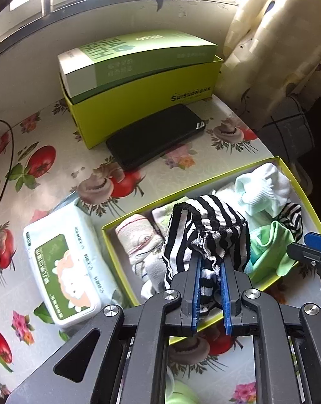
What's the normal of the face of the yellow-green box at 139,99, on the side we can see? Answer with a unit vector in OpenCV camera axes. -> x=0.57, y=0.76, z=-0.31
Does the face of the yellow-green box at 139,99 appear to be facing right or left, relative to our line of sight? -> Right
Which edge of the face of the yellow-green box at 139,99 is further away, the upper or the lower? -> The lower edge
